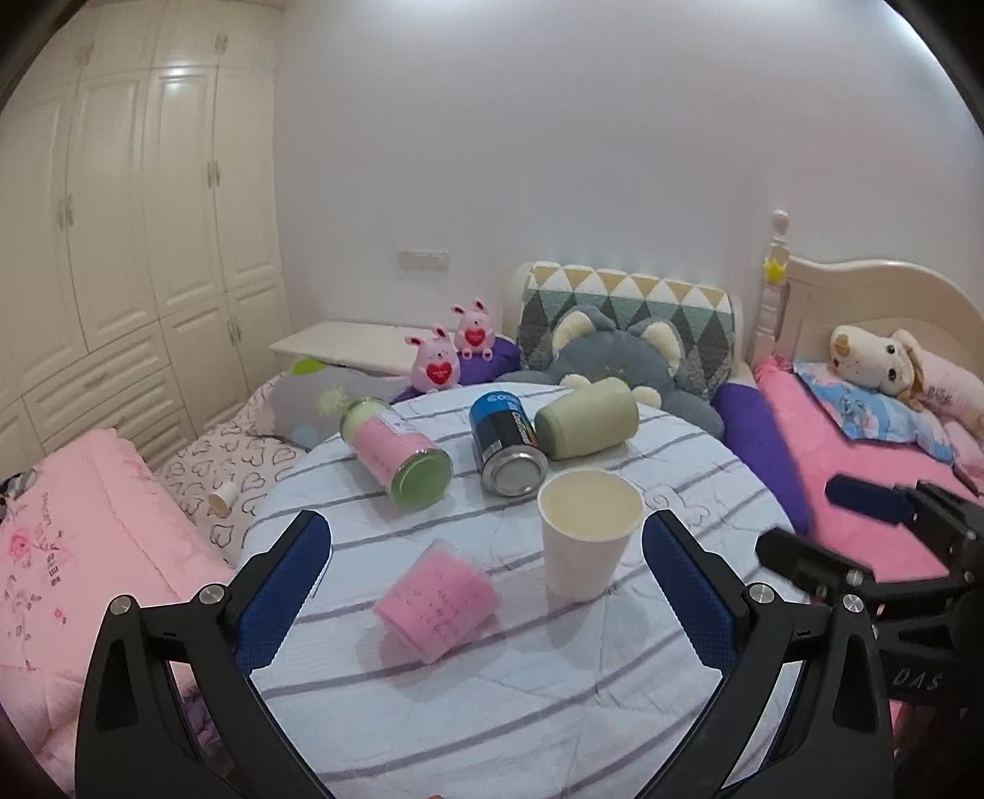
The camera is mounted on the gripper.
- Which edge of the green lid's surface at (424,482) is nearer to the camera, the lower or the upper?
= upper
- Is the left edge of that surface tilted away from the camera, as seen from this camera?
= nope
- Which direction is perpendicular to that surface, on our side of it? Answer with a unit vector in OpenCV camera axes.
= [0.65, 0.33, -0.69]
